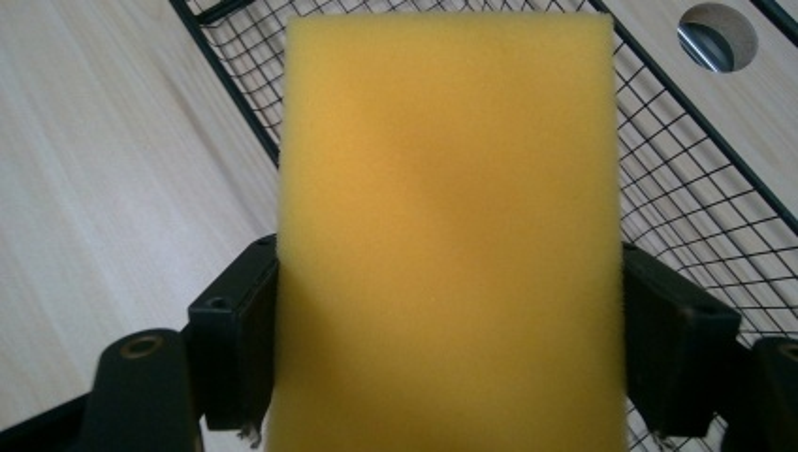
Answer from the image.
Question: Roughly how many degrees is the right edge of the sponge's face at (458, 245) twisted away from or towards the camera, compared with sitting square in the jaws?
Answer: Towards the camera by 1 deg.

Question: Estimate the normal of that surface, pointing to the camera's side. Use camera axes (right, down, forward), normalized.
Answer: (-0.01, -0.03, -1.00)

